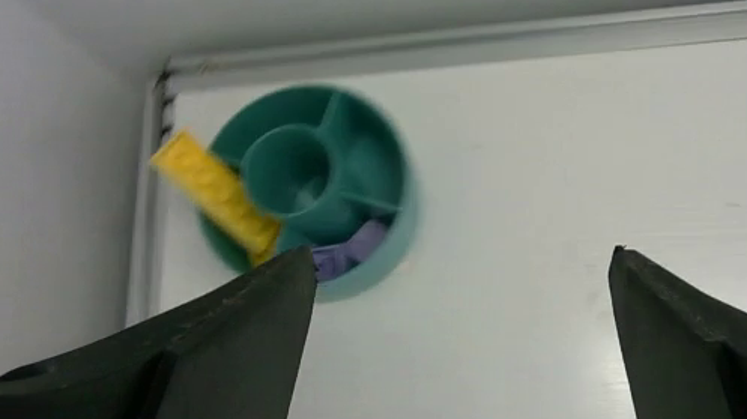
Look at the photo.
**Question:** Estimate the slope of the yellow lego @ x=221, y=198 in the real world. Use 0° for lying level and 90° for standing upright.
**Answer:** 31°

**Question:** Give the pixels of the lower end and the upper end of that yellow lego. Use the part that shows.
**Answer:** x=274, y=251 and x=165, y=142

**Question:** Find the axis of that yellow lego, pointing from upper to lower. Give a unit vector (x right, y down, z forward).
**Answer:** [0.65, 0.73, 0.19]

